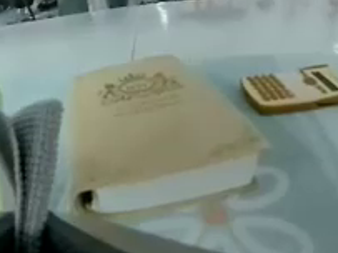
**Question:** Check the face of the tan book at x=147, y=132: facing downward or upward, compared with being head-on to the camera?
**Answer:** Up.

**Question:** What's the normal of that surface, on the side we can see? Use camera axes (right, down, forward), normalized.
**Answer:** (-0.04, -0.79, -0.61)

